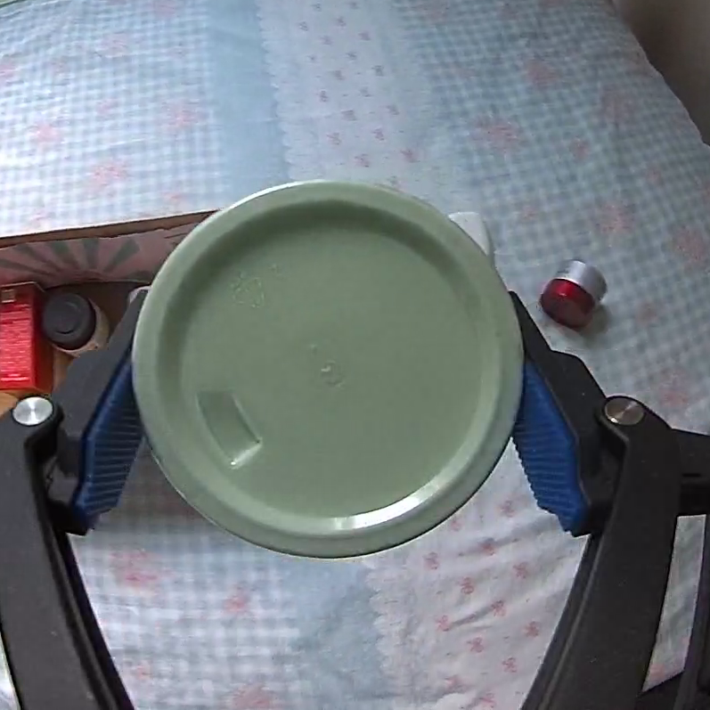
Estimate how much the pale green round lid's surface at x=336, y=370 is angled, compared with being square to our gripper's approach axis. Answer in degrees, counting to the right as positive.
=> -2
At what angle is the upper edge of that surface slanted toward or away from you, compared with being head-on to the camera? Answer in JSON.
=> {"direction": "toward", "degrees": 2}
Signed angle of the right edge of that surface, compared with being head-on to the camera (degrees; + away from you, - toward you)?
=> 0
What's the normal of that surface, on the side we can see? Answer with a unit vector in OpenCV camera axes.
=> [0.04, 0.00, -1.00]
